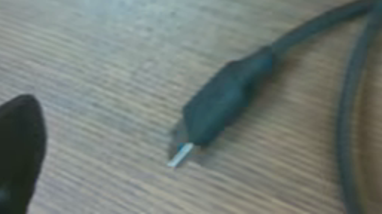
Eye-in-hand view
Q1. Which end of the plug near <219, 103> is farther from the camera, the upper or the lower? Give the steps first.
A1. Ends: upper <269, 48>; lower <165, 162>
Axis, lower to upper (right, down, forward): x=0.61, y=-0.65, z=-0.46
Result: The lower end.

